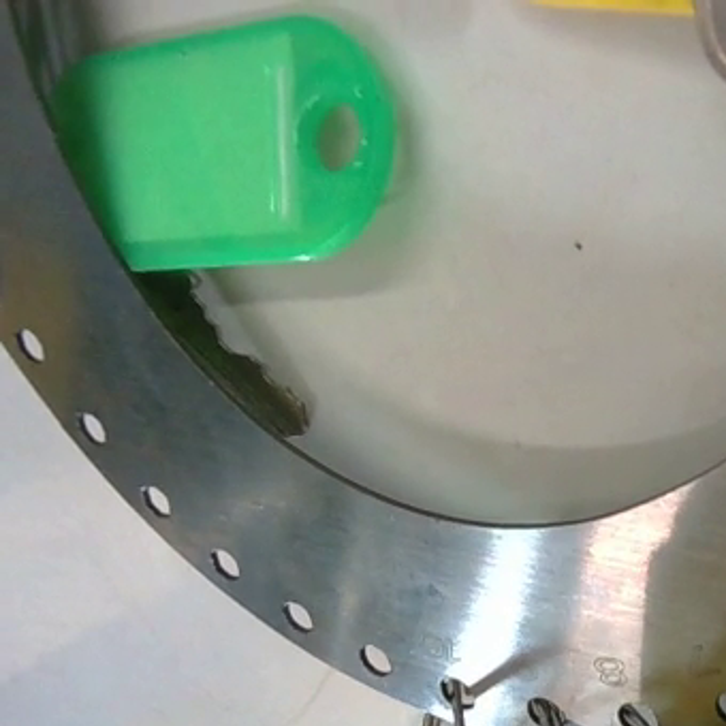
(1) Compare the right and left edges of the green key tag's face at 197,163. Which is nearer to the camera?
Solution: The right edge
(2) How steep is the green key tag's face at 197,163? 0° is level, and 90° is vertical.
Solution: 3 deg
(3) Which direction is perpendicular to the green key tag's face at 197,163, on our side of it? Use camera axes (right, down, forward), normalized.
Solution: [-0.64, 0.25, -0.72]
